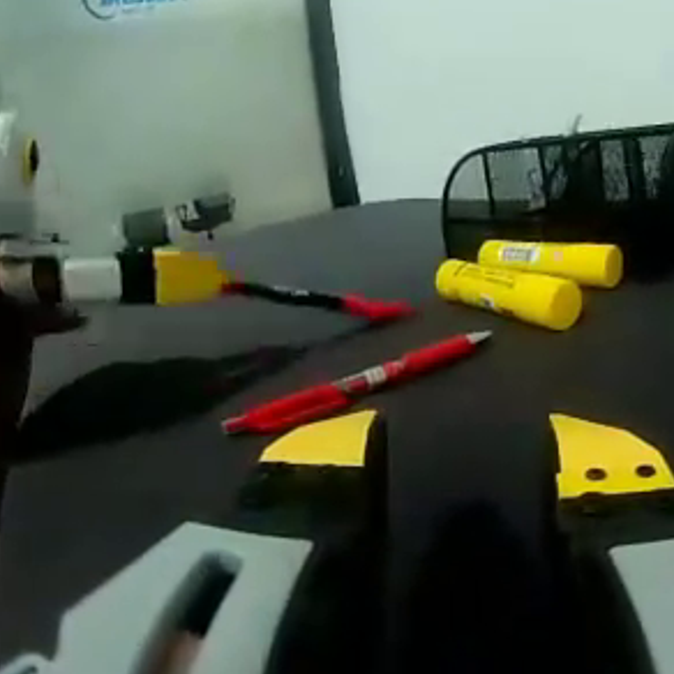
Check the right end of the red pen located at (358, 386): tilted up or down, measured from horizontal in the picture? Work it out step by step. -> Ends: right (489, 332); left (224, 432)
Result: Up.
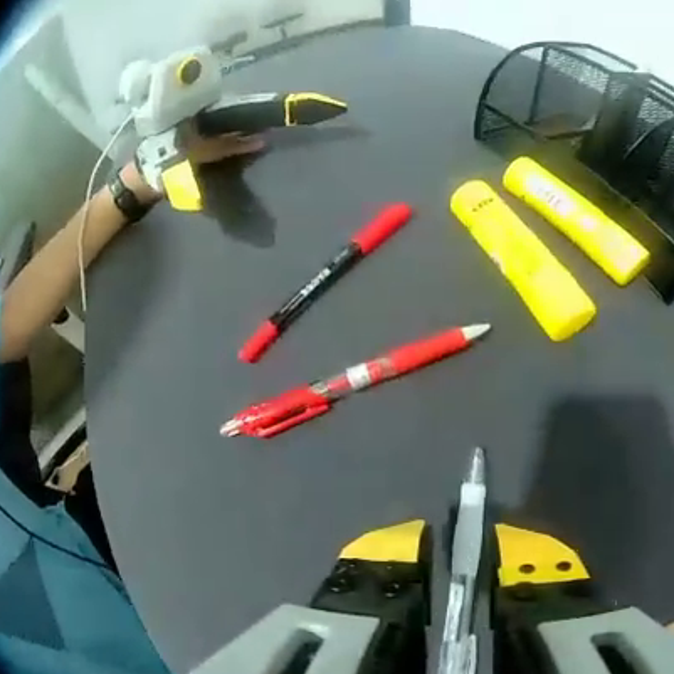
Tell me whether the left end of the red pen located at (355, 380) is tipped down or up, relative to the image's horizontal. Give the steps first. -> Ends: left (223, 438); right (489, 324)
Result: Down.
